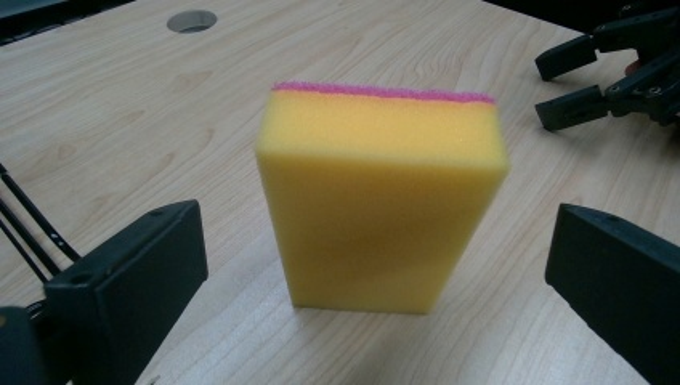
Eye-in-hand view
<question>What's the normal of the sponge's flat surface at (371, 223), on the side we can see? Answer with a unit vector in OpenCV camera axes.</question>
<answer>(-0.06, 0.77, -0.64)</answer>
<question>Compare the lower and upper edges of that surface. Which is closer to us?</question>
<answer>upper</answer>
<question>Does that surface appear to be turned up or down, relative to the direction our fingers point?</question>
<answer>down</answer>
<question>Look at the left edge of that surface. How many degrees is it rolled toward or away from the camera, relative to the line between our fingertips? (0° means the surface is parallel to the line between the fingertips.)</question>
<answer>away by 3°</answer>
